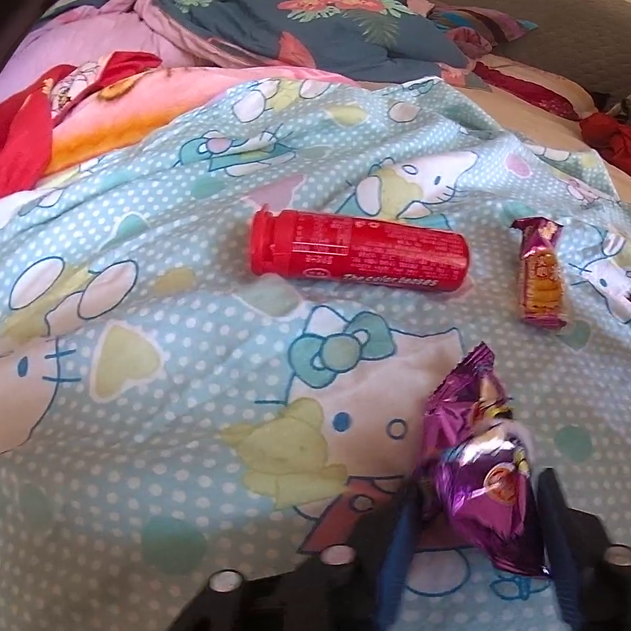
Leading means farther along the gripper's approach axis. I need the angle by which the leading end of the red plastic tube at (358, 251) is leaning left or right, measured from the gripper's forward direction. 64 deg right.
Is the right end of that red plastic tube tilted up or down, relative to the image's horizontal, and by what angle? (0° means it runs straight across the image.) 8 deg down.
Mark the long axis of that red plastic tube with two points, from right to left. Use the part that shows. (468, 270) and (247, 240)
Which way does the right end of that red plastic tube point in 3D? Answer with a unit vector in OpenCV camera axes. [0.99, 0.10, 0.05]
